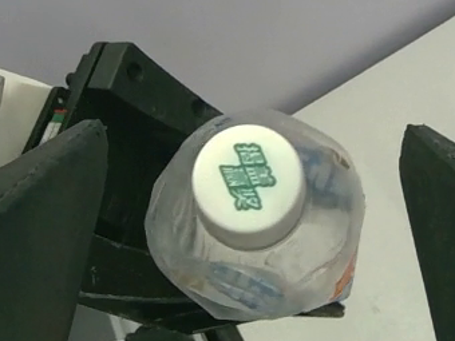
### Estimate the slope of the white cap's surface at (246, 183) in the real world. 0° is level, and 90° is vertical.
25 deg

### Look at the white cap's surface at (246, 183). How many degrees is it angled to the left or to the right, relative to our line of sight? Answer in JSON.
{"direction": "none", "degrees": 0}

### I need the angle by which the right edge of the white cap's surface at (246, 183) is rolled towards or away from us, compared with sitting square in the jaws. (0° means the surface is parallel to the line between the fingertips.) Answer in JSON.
{"direction": "away", "degrees": 1}

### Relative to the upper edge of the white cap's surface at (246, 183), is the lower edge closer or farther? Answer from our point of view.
closer

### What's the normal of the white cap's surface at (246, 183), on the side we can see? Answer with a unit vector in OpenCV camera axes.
(-0.04, -0.22, -0.97)

